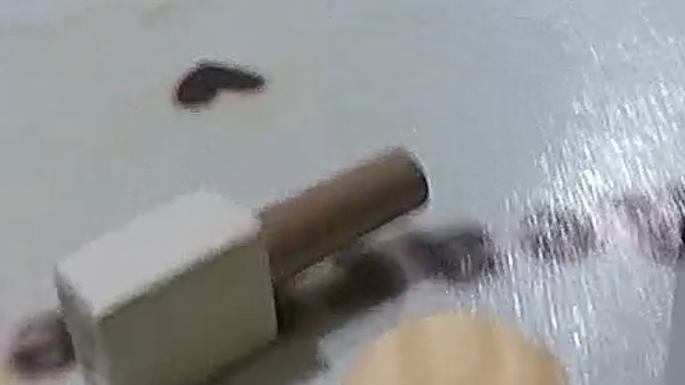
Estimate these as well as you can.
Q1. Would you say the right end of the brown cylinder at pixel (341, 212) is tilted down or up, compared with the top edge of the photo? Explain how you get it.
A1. Ends: right (422, 170); left (261, 255)
Result: Up

